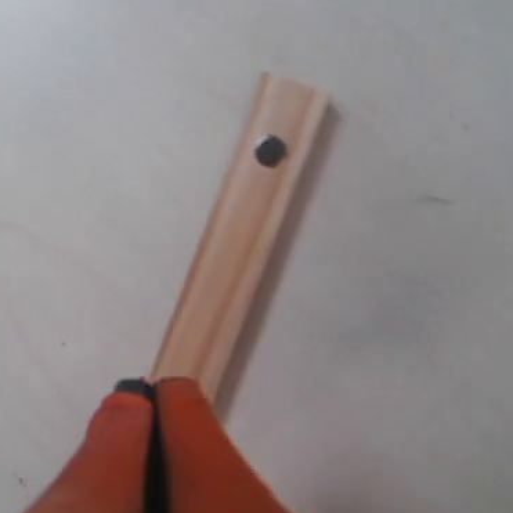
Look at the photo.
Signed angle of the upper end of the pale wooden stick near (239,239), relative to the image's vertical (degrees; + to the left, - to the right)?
-19
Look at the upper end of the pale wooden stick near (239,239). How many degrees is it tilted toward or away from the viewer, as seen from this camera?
Toward by 4 degrees.
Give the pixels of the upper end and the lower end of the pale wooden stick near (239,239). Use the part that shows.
(295,81) and (185,392)
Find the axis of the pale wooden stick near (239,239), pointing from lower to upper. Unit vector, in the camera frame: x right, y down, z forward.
x=0.33, y=-0.94, z=-0.08
